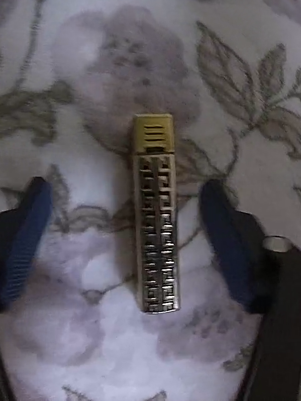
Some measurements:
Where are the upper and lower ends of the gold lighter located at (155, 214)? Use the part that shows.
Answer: (150, 113) and (157, 314)
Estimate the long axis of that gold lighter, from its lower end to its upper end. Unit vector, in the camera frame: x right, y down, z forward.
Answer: (-0.04, -1.00, -0.06)
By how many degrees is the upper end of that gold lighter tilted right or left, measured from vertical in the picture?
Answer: Left by 2°.
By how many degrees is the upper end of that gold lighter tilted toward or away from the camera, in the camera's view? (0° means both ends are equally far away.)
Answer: Toward the camera by 7°.
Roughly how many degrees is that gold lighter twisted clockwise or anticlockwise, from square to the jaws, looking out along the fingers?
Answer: Anticlockwise by 2°.
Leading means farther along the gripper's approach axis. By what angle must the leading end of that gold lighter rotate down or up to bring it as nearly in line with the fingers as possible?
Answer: Turn it down by 60°.
